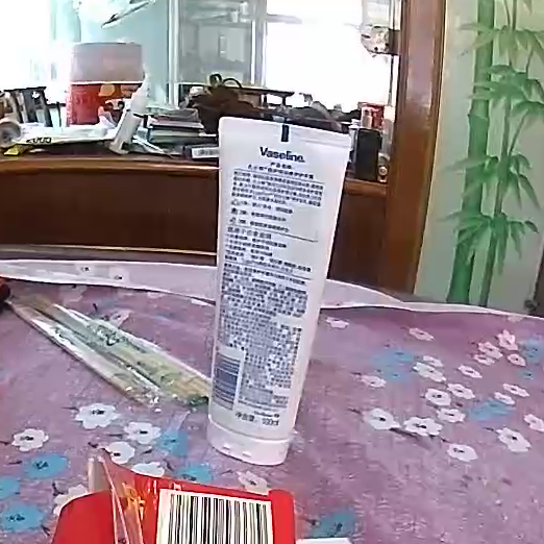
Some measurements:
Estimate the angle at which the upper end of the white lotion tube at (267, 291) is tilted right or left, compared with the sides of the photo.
Right by 7°.
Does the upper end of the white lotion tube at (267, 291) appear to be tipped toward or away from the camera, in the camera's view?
Toward.
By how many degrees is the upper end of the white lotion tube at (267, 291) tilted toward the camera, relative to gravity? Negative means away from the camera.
-6
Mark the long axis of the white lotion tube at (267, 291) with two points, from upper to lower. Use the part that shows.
(285, 124) and (242, 461)
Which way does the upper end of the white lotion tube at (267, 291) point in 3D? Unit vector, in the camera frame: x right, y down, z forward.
x=0.14, y=-0.98, z=-0.16
